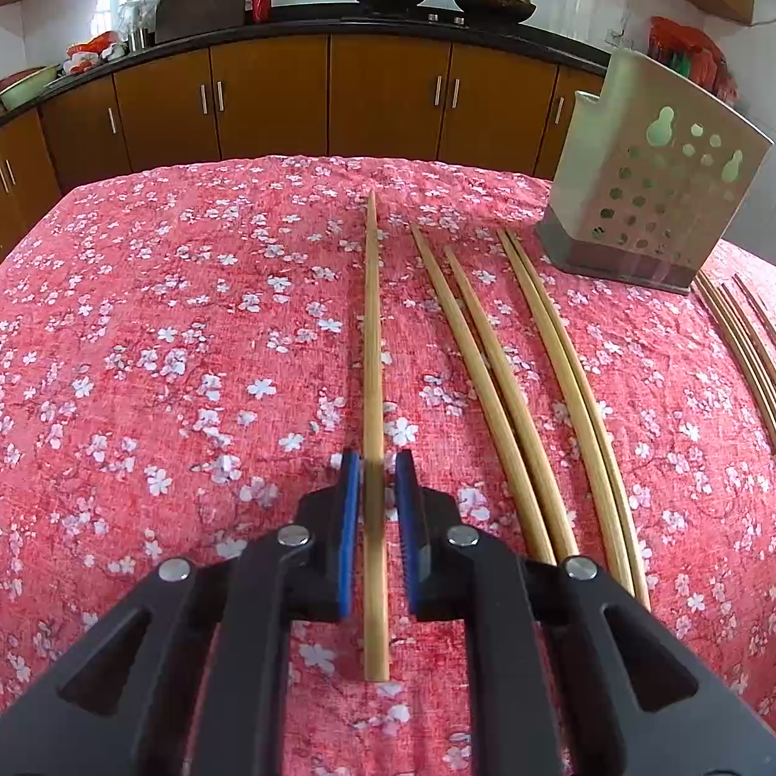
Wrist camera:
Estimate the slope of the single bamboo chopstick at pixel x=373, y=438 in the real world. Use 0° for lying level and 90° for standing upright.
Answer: 0°
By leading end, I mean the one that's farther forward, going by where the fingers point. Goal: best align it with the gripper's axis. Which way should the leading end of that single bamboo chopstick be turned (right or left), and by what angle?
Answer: Turn it 1° right
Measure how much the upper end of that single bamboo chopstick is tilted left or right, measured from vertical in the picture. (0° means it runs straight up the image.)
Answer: 0°
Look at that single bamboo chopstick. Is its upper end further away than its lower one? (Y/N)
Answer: Y
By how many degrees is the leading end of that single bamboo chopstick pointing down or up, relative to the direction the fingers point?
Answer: 36° up
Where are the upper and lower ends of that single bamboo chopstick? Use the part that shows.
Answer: x=372, y=190 and x=376, y=682
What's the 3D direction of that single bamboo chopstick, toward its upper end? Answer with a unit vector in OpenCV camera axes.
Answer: (-0.03, -0.81, 0.59)
